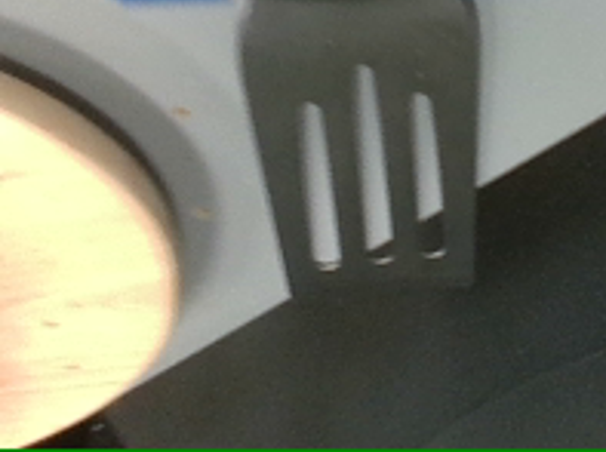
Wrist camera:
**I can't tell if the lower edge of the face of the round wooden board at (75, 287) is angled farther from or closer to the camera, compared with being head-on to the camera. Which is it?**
Farther from the camera.

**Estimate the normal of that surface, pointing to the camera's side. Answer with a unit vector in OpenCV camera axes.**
[0.00, 0.74, -0.67]

